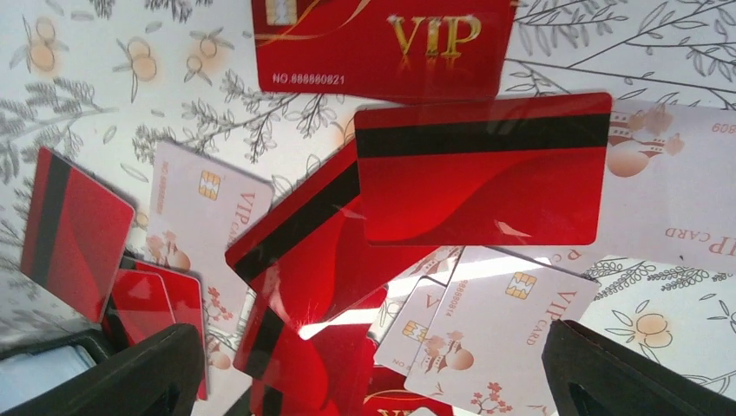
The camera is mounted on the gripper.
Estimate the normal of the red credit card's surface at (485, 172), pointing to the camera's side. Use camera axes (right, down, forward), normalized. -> (-0.19, 0.37, -0.91)
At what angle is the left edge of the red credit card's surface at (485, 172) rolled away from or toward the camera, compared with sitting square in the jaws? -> 9° away from the camera
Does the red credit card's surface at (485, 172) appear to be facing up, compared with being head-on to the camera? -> nope
